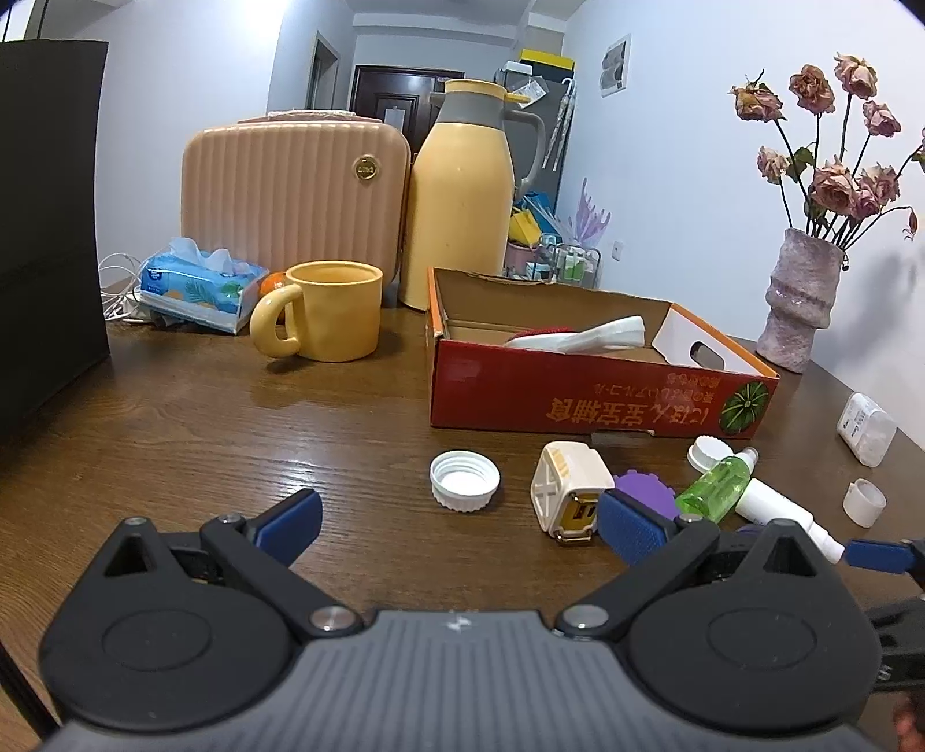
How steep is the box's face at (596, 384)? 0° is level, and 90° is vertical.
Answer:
87°.
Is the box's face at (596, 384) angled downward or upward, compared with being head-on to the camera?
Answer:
Down.
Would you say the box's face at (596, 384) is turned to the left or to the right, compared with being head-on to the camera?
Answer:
Right.
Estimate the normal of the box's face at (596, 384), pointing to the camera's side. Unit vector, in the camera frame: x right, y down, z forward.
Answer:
x=0.09, y=0.50, z=-0.86
